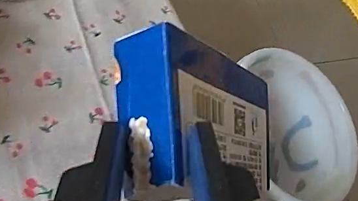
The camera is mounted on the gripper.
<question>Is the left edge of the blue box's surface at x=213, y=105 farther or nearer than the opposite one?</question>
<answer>nearer</answer>
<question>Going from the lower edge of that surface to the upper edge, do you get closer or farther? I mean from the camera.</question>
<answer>farther</answer>
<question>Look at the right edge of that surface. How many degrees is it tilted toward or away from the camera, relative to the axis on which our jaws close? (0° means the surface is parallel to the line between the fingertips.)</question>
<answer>away by 52°</answer>
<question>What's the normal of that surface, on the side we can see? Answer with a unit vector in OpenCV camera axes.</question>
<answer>(0.83, -0.16, -0.54)</answer>
